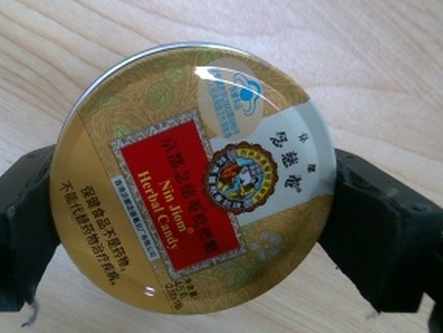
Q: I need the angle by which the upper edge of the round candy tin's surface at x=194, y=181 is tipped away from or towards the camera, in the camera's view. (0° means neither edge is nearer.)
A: 22° towards
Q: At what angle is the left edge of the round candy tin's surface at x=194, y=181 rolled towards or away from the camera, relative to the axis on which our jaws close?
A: 1° towards
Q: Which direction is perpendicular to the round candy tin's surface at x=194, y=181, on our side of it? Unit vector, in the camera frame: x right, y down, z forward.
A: [0.20, 0.33, -0.92]
